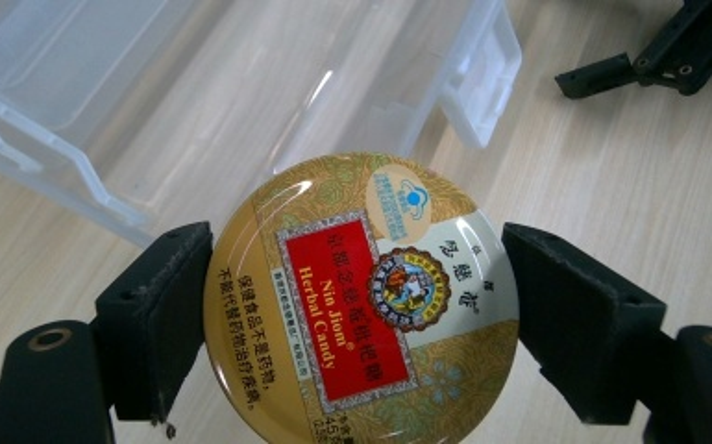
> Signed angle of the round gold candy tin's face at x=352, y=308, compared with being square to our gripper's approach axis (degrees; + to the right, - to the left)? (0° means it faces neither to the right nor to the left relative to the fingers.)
0
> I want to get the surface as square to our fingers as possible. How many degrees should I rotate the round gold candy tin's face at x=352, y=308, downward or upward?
Turn it 26° downward.
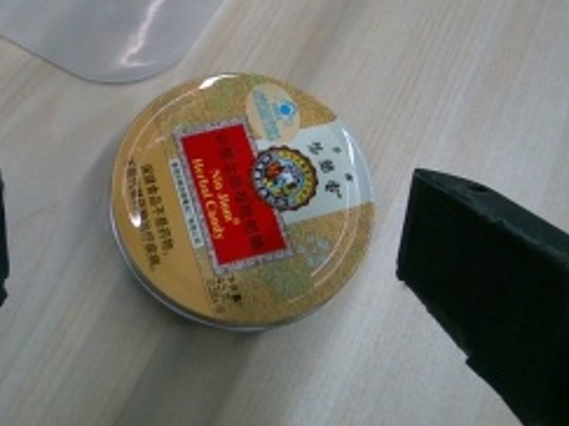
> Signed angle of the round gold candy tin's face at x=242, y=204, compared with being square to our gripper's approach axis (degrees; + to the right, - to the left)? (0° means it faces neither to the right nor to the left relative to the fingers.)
1
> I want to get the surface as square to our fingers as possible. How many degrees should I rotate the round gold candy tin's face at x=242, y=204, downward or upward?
Turn it 40° downward.
